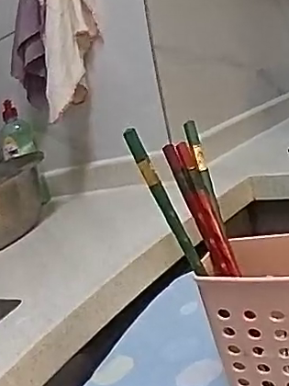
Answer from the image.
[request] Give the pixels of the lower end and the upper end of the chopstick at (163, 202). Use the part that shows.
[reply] (202, 275) and (127, 128)
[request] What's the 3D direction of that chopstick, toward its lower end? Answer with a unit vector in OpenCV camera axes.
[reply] [0.48, 0.87, 0.12]
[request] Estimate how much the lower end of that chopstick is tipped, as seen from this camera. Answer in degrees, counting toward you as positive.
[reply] -9
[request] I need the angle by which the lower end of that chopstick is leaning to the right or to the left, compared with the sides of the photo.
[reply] 27° right
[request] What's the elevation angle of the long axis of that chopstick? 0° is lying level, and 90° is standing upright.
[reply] 76°
